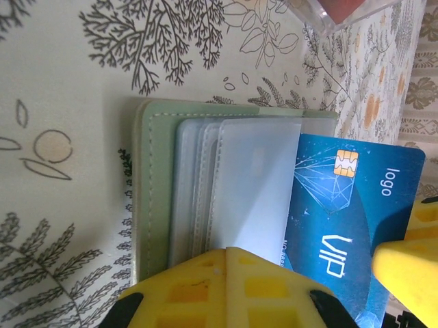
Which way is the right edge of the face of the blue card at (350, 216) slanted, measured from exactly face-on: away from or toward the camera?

toward

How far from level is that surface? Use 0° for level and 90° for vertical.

85 deg

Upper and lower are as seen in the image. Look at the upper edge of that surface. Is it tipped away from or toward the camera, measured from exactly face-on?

toward

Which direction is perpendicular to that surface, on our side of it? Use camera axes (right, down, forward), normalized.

x=-0.57, y=0.10, z=-0.82

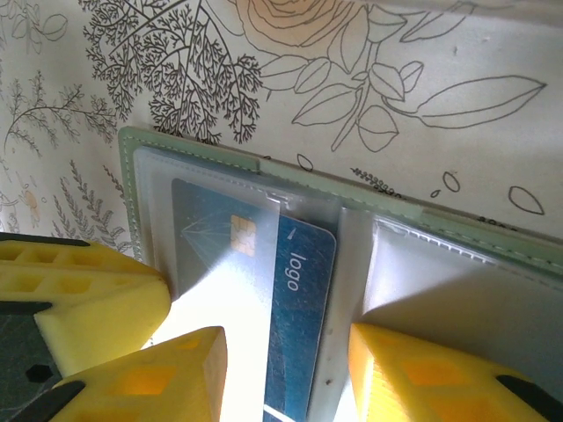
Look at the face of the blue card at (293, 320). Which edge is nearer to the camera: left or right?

right

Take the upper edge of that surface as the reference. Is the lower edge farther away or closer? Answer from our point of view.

farther away

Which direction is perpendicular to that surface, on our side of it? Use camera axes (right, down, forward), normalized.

x=-0.54, y=0.31, z=-0.78

